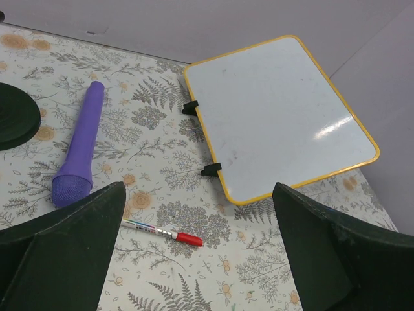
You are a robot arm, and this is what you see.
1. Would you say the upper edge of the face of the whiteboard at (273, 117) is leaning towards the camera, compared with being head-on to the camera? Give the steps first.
Normal (right, down, forward): (-0.12, -0.45, -0.89)
Result: No
